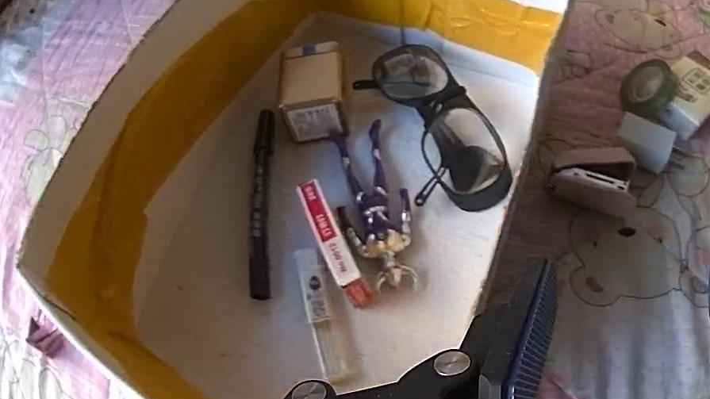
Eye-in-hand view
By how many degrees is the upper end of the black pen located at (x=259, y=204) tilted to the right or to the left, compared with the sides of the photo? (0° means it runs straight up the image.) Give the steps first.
Ends: upper (x=267, y=109); lower (x=260, y=300)
Result: 2 deg right
